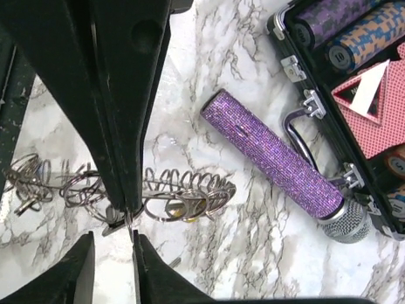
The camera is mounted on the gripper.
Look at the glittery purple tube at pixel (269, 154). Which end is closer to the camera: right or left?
the left end
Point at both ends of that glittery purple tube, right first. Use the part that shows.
(333, 212) and (210, 100)
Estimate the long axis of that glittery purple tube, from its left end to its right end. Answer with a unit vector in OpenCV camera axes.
[0.73, 0.65, 0.21]
